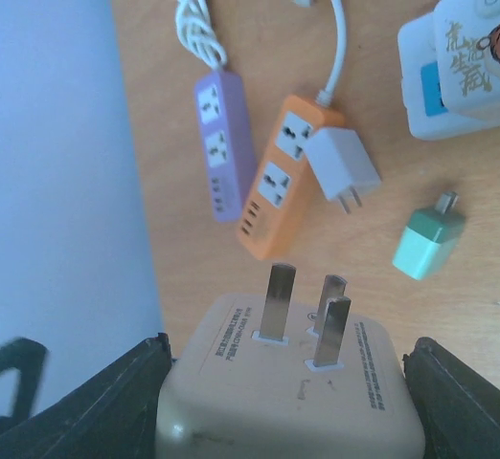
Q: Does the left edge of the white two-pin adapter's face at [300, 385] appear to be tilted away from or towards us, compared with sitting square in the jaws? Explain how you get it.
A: Normal (right, down, forward): (0.13, -0.94, -0.30)
Line between the fingertips: (0.99, 0.00, -0.10)
Result: towards us
